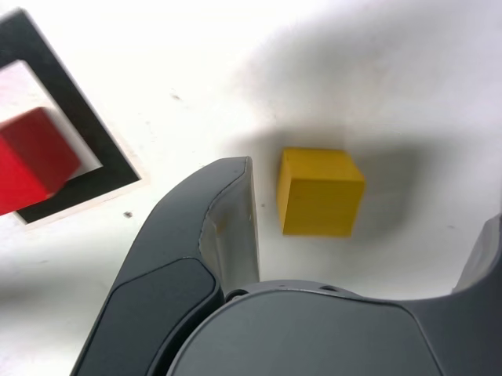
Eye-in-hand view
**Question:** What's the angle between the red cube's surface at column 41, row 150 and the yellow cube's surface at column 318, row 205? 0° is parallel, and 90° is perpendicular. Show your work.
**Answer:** Normal (right, down, forward): [0.94, -0.31, -0.16]
Other normal: [0.00, 0.52, -0.86]
Result: 89 degrees

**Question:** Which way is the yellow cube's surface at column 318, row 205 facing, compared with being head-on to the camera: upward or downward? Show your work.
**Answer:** Normal (right, down, forward): [0.00, 0.52, -0.86]
Result: downward

